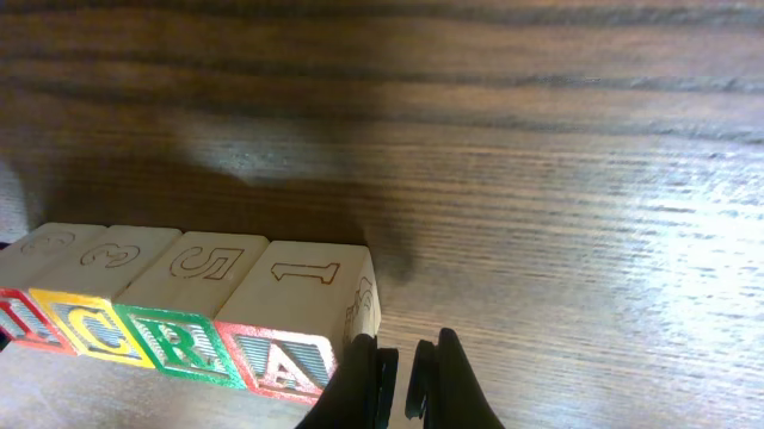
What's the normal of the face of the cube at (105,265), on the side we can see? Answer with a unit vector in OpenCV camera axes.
x=-0.11, y=-0.82, z=-0.56
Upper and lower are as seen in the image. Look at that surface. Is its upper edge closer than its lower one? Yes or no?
No
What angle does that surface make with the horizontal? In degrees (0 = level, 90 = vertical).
90°
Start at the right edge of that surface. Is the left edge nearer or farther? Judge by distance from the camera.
Farther
